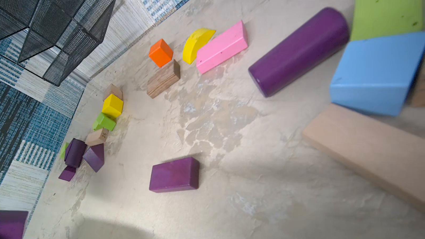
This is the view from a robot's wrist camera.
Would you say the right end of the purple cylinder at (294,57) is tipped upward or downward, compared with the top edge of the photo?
Upward.
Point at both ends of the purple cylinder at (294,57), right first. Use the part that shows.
(346,21) and (255,83)
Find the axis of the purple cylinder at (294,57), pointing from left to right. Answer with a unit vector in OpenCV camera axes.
(0.84, -0.51, -0.17)
